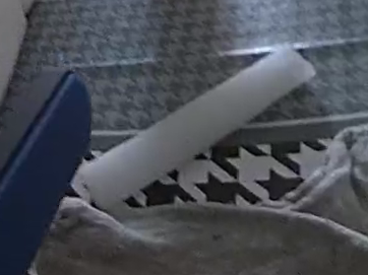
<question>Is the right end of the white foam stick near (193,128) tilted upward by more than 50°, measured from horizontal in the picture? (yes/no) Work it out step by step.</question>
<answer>Ends: right (306,56); left (79,197)
Result: no</answer>
